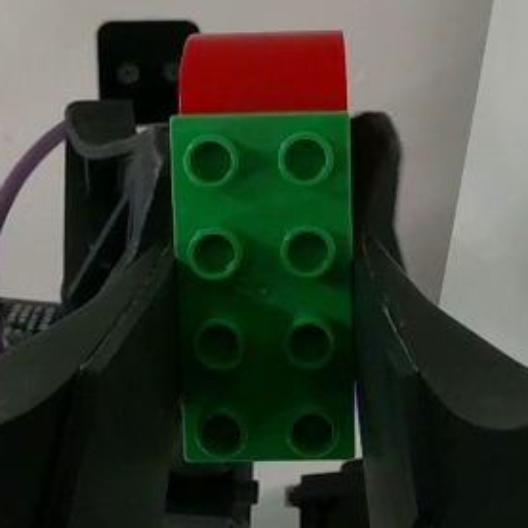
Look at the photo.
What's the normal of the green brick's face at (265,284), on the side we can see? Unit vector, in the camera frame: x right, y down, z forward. x=-0.08, y=0.16, z=-0.98
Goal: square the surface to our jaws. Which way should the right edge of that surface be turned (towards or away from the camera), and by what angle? Turn it 2° away from the camera
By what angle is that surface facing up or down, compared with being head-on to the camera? 11° down
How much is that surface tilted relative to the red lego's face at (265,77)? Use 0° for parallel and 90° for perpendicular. 30°
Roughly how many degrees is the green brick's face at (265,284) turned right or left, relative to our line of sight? 4° left
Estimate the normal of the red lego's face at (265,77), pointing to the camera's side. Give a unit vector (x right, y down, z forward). x=-0.02, y=-0.35, z=-0.94
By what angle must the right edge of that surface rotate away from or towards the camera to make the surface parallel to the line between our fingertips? Turn it 2° towards the camera
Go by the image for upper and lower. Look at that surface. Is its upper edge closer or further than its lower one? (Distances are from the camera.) Further
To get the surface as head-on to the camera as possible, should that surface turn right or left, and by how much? Turn it 1° right
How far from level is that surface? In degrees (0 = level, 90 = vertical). 80°
